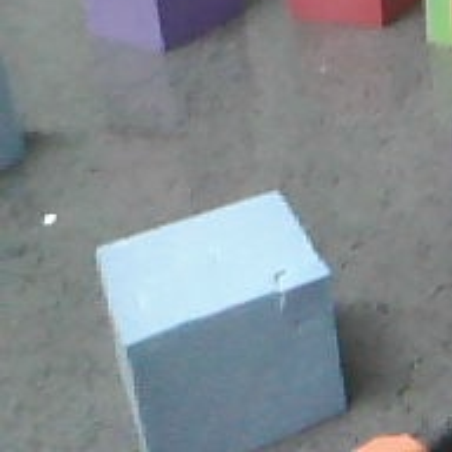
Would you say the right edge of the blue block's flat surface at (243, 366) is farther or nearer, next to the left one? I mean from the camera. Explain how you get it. Normal (right, down, forward): x=0.25, y=0.50, z=-0.83
Result: Farther.
